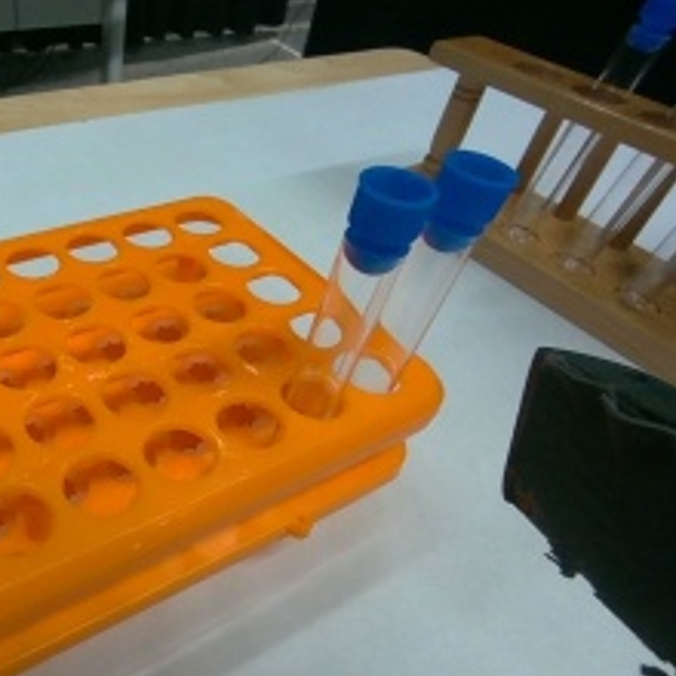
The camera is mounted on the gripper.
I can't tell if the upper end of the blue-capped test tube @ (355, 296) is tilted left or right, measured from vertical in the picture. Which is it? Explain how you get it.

Ends: upper (403, 168); lower (309, 415)
Result: right

